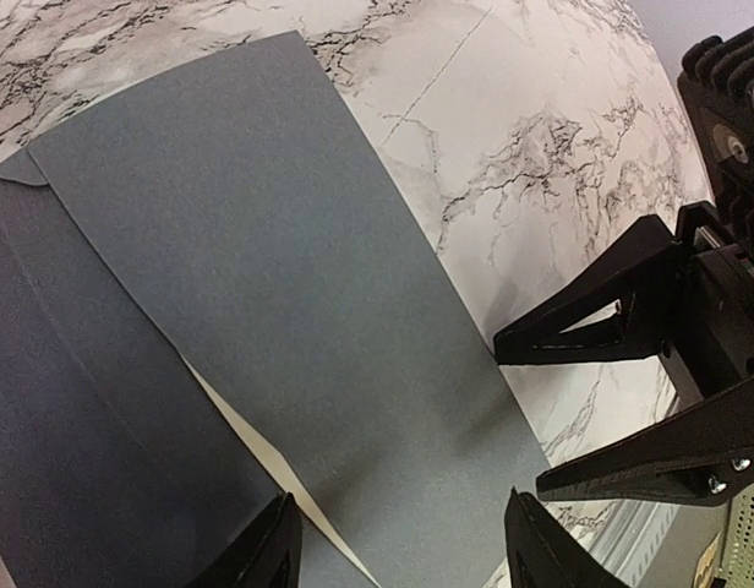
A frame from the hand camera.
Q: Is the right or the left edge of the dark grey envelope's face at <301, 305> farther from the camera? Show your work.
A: Normal (right, down, forward): x=0.49, y=-0.10, z=-0.86
Result: Right.
